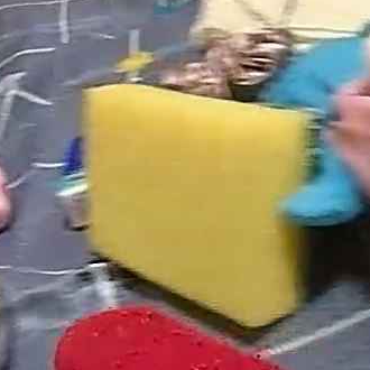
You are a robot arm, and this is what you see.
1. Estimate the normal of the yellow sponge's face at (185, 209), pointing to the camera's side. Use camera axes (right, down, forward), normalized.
(-0.73, 0.12, -0.68)
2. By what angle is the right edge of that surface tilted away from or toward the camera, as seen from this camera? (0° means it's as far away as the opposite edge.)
toward the camera by 47°
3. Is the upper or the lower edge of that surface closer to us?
the upper edge
